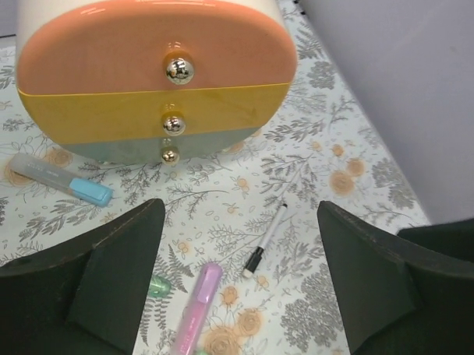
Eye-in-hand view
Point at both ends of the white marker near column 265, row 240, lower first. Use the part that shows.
column 244, row 277 and column 285, row 203
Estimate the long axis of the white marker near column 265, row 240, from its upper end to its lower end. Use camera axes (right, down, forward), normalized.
[-0.51, 0.74, -0.43]
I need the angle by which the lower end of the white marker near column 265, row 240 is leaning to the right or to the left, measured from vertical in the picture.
29 degrees to the left
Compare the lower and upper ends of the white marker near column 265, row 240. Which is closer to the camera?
the lower end
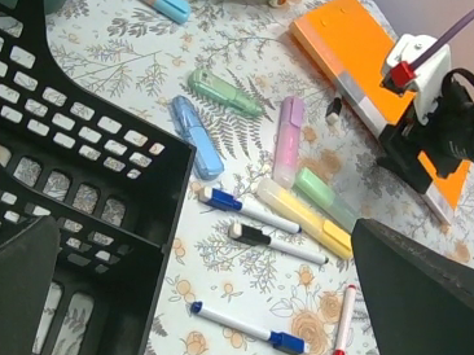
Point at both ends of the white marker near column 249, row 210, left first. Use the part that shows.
column 199, row 191 and column 300, row 230
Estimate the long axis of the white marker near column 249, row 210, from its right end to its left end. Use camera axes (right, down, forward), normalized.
[-0.81, -0.33, -0.48]
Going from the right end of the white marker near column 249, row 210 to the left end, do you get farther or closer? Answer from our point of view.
closer
